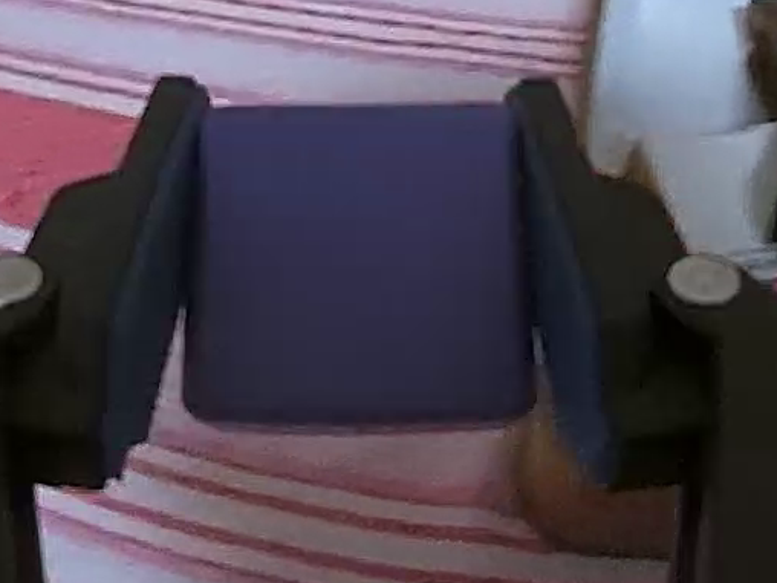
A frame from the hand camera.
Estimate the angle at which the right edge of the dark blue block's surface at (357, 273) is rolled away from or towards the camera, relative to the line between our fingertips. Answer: 4° towards the camera
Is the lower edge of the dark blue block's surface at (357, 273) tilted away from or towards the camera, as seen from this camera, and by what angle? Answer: 6° towards the camera
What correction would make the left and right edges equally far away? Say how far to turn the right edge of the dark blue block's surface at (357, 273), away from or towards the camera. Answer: turn it 3° away from the camera
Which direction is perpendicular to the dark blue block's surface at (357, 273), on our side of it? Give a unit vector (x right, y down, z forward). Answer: [-0.02, -0.09, -1.00]
